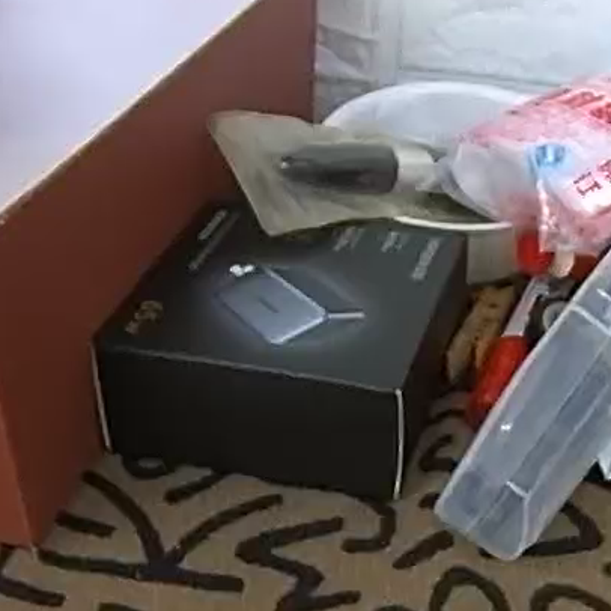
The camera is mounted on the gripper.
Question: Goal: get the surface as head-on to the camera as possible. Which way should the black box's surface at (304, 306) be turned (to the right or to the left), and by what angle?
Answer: turn it 2° right

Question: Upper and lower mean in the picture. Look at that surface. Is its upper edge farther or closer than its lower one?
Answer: farther

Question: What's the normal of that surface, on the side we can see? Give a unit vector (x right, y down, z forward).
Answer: x=-0.02, y=-0.84, z=-0.54

